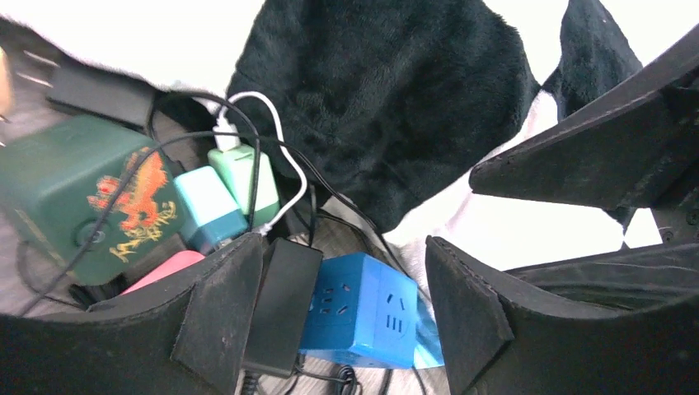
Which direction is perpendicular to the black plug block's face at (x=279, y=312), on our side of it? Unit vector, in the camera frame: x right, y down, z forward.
(0.38, -0.37, -0.85)

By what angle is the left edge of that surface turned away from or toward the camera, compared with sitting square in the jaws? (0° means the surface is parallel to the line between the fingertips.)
Toward the camera by 22°

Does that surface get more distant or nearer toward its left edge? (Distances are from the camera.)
Nearer

